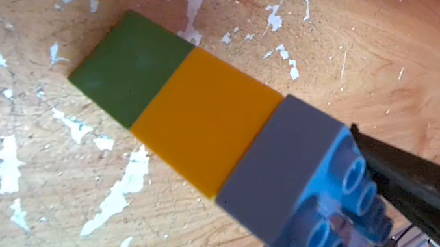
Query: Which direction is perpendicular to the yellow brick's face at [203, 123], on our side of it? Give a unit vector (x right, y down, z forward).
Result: x=-0.41, y=-0.32, z=-0.86
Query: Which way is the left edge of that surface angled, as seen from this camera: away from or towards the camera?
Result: away
